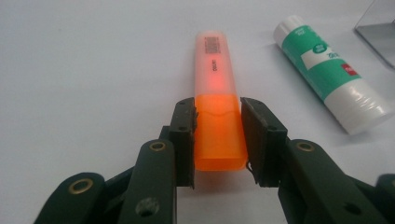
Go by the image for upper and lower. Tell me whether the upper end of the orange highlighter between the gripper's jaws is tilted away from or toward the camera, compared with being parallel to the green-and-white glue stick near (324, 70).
Away
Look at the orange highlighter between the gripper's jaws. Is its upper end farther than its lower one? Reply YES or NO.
YES
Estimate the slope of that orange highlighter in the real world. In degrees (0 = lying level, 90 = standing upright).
7°
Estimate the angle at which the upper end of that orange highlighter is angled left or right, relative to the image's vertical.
4° left
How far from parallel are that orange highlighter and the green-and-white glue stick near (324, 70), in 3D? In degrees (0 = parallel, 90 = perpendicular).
20°
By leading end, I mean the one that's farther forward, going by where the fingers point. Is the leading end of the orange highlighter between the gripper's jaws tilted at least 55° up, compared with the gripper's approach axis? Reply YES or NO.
NO
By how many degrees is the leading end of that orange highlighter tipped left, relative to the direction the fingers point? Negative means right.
0
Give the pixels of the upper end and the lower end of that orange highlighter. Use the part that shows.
(211, 30) and (222, 170)
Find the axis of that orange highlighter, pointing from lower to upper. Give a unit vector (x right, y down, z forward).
(0.01, -0.76, 0.64)
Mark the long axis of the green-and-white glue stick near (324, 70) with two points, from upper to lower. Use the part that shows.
(282, 21) and (372, 126)
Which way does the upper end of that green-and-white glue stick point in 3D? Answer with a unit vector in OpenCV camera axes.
(-0.31, -0.81, 0.49)
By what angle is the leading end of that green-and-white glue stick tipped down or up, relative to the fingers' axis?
41° up
